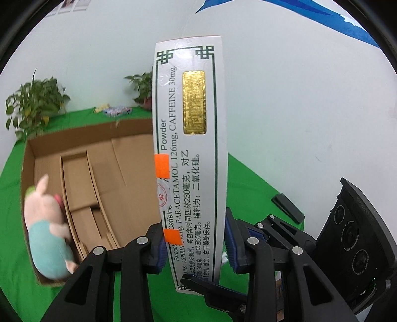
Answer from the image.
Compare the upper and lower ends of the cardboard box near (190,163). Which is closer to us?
Upper.

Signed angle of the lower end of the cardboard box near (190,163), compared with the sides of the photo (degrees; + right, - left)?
2

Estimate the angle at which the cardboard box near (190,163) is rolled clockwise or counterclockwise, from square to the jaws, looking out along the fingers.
Counterclockwise by 2 degrees.

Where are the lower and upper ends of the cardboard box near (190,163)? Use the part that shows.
(198,292) and (187,35)

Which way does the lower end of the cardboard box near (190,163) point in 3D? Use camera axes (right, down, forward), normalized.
[0.03, 0.99, 0.14]

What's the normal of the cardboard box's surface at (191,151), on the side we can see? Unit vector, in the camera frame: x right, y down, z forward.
[-0.10, 0.15, -0.98]

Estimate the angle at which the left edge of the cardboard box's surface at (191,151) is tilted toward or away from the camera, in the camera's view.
Away by 8 degrees.

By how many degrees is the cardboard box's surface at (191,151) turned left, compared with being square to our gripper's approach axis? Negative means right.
6

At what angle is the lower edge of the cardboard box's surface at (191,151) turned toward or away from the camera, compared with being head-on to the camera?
Away by 5 degrees.

